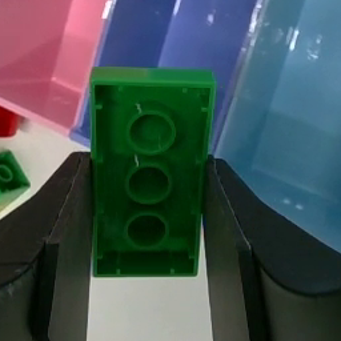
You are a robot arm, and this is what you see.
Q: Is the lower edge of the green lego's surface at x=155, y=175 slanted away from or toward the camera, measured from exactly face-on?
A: away
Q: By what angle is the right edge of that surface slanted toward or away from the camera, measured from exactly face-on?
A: 3 degrees away
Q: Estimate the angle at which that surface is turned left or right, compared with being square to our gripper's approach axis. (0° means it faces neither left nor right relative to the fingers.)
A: 2 degrees right
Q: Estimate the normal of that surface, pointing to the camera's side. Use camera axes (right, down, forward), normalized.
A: x=0.07, y=0.46, z=-0.89
